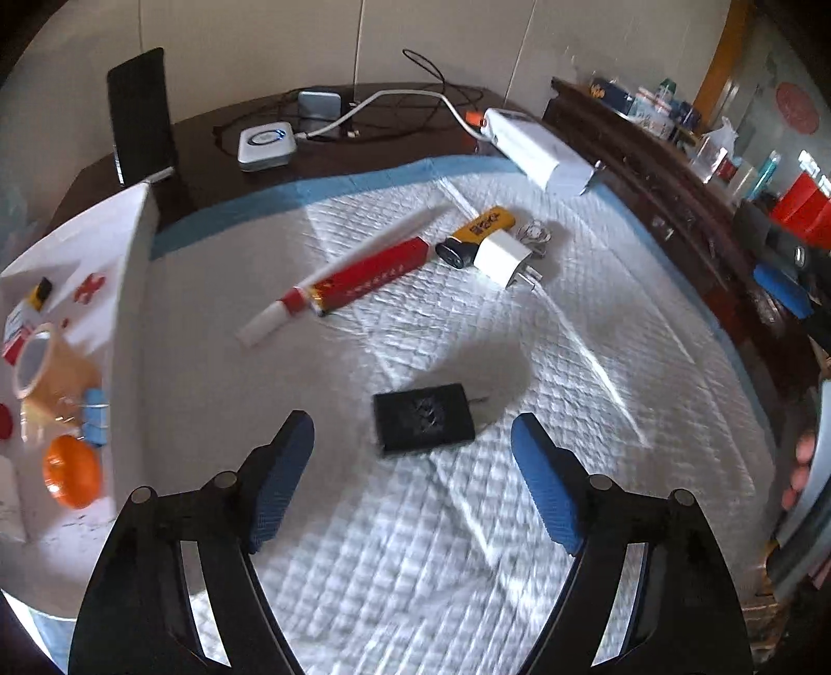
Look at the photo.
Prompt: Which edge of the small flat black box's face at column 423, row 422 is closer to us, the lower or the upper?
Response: the lower edge

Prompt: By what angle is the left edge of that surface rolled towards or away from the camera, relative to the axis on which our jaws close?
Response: towards the camera by 7 deg

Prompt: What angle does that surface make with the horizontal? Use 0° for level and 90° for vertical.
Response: 2 deg

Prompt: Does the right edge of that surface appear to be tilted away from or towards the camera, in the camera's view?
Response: away from the camera

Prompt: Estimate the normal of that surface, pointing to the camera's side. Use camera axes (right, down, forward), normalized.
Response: x=0.15, y=-0.49, z=-0.86

